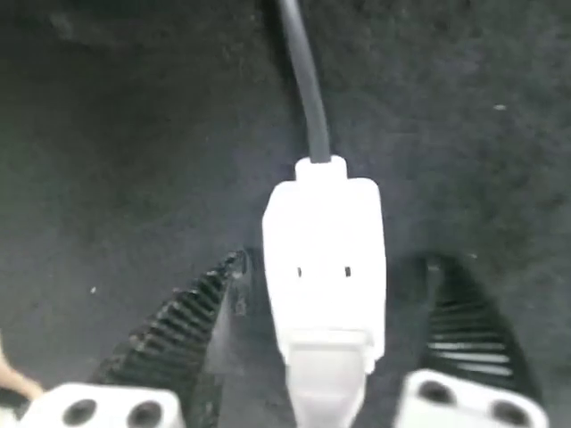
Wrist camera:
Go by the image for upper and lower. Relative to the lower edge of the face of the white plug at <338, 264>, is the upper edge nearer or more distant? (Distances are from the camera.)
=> nearer
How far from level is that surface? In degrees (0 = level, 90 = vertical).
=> 26 degrees
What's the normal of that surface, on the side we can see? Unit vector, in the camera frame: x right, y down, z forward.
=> [0.05, 0.09, -0.99]
